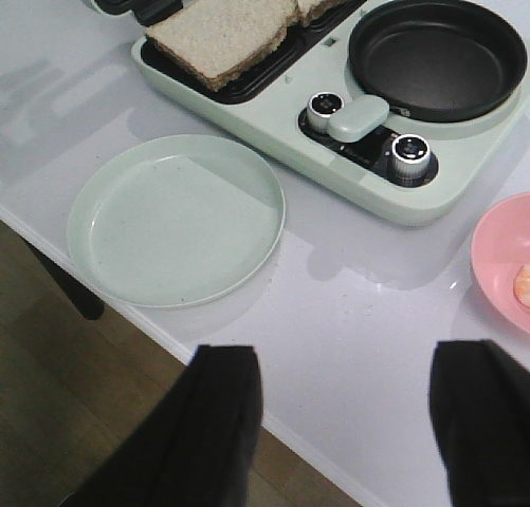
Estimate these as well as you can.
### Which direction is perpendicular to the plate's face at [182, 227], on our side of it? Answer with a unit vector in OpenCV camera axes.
x=-0.11, y=-0.52, z=-0.85

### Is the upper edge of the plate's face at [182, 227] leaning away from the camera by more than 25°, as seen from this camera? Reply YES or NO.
YES

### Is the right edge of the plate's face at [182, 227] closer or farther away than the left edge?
closer

